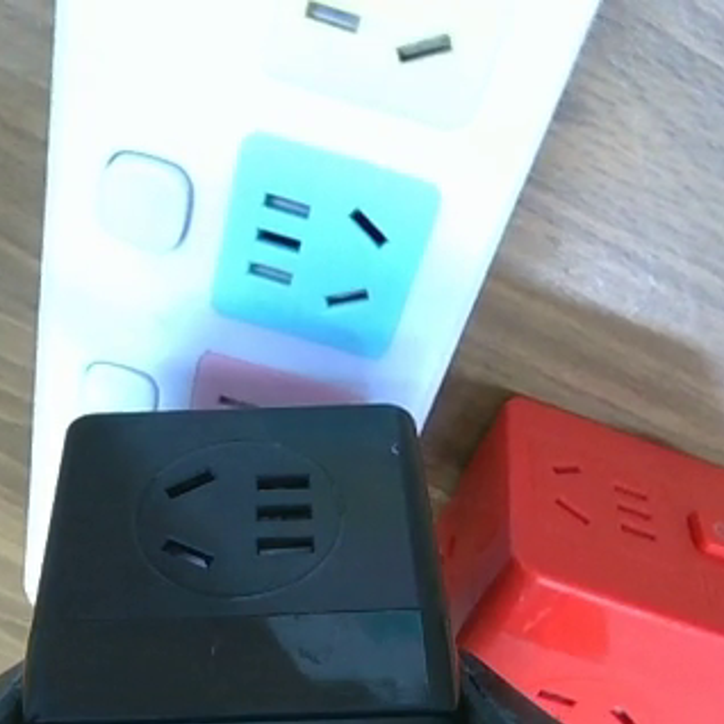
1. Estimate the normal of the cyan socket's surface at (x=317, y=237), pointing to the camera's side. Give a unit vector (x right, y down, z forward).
x=-0.08, y=0.50, z=-0.86
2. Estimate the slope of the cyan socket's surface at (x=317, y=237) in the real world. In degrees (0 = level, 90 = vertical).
1°.
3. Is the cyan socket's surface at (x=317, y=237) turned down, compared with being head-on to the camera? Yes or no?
Yes.
